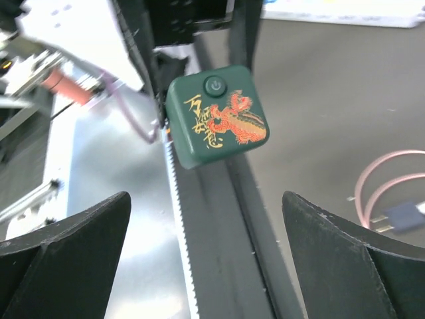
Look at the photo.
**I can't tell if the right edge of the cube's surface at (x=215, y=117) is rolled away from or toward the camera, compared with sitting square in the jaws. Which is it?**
away

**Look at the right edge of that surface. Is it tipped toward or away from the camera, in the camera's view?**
away

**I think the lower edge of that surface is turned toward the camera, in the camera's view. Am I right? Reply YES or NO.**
YES

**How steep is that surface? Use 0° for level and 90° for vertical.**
46 deg

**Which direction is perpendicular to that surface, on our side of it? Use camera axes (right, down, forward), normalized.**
(0.21, -0.13, -0.97)

